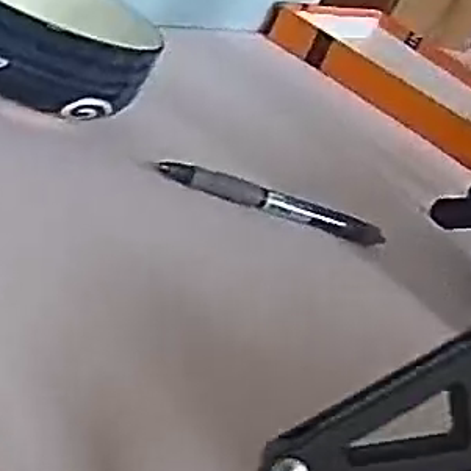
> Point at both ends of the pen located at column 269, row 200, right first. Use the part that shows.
column 384, row 239 and column 154, row 164
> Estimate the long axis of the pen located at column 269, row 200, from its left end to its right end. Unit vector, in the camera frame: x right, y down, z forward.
(0.82, 0.24, 0.52)
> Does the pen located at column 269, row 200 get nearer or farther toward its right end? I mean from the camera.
farther
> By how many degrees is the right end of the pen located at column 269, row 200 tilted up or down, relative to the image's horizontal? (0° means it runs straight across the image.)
down by 18 degrees
